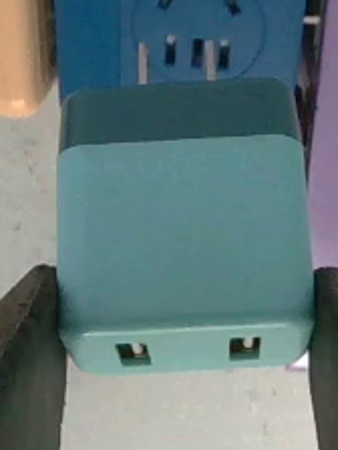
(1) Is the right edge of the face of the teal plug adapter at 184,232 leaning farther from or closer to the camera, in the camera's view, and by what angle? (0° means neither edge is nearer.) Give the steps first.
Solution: Normal (right, down, forward): (-0.02, -0.27, -0.96)
Result: 0 deg
